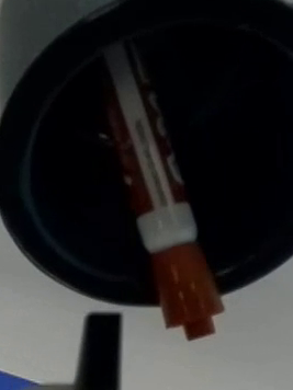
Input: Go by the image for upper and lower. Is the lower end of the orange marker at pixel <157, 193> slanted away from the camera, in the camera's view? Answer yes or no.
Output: No.
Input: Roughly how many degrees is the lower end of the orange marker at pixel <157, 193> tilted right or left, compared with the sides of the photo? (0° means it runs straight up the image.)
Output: Right by 17 degrees.
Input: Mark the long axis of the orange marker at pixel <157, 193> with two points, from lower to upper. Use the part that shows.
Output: <200, 337> and <112, 45>
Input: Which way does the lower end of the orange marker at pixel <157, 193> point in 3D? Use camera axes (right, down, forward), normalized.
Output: x=0.29, y=0.94, z=-0.18
